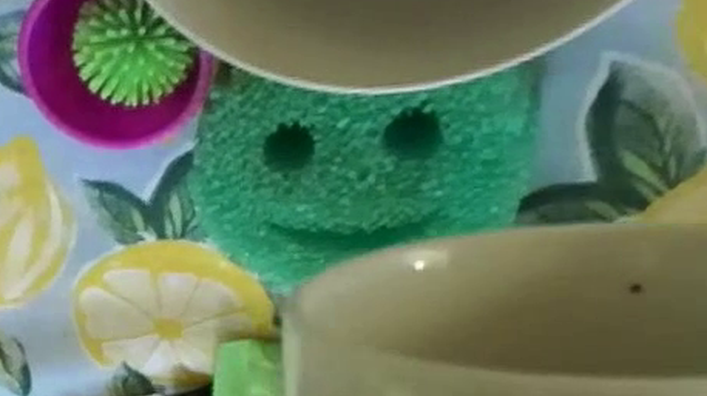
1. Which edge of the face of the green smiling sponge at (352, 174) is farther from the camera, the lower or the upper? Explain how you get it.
Normal (right, down, forward): x=-0.08, y=0.54, z=-0.83
Result: The lower edge.
